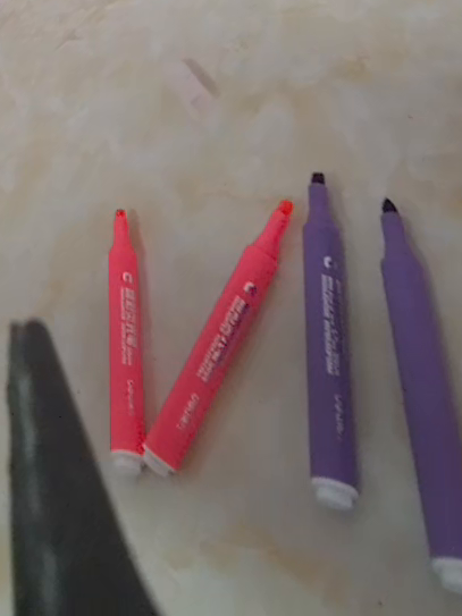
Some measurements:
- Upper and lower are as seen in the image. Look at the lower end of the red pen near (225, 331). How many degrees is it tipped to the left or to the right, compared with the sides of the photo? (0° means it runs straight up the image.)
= Left by 27°
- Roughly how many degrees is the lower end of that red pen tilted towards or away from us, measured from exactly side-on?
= Towards by 4°
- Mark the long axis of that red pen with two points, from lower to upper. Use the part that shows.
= (154, 469) and (291, 201)
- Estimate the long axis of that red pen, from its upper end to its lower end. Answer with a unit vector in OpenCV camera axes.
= (-0.52, 0.85, -0.10)
